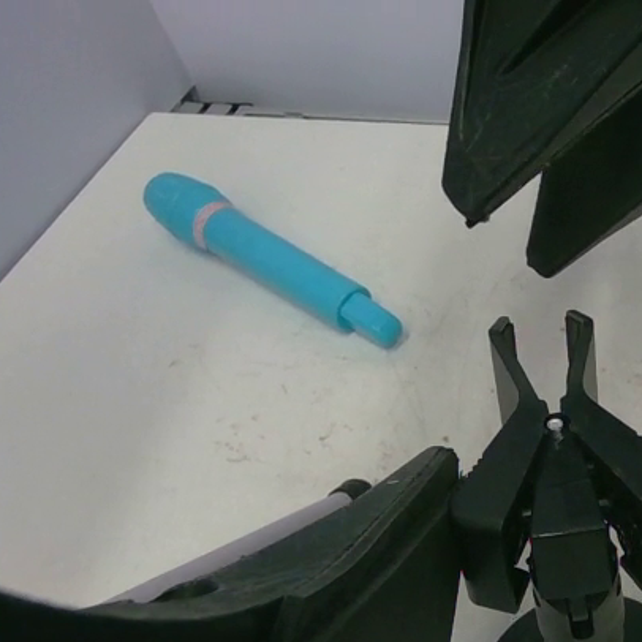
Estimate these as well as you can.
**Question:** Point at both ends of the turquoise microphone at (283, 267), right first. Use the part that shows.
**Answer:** (400, 338) and (147, 184)

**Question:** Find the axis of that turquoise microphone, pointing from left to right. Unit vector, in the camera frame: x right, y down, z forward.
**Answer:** x=0.66, y=0.43, z=-0.61

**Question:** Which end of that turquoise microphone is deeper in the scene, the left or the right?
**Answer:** left

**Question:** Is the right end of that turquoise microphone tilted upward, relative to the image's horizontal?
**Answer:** no

